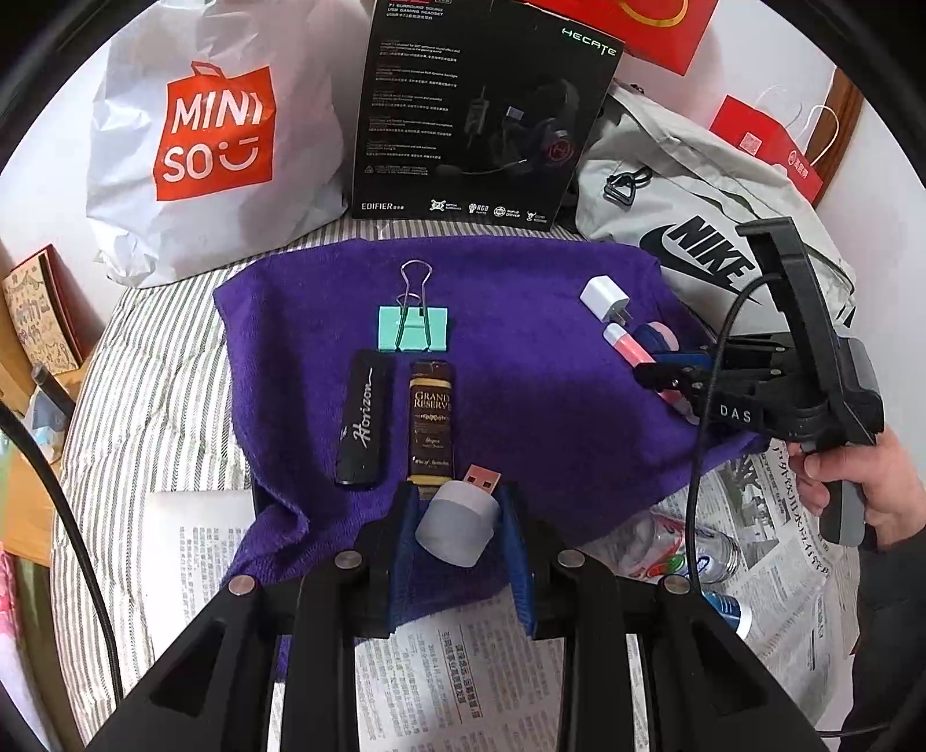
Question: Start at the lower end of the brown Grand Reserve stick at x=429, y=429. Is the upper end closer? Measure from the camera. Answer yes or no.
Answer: no

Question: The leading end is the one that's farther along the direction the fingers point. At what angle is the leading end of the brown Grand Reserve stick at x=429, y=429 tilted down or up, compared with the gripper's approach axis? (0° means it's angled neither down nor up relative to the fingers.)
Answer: 42° up

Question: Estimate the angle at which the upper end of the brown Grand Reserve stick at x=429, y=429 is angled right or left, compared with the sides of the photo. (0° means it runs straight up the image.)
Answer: 0°

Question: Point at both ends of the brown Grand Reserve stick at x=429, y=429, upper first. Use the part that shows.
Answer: x=429, y=360 and x=430, y=499

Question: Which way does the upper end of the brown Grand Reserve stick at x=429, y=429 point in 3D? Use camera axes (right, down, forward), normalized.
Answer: [-0.05, -0.80, 0.59]

